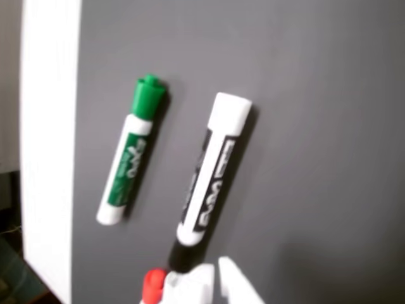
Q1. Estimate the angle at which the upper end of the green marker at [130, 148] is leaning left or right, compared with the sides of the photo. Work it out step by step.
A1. Ends: upper [153, 75]; lower [106, 225]
Result: 17 deg right.

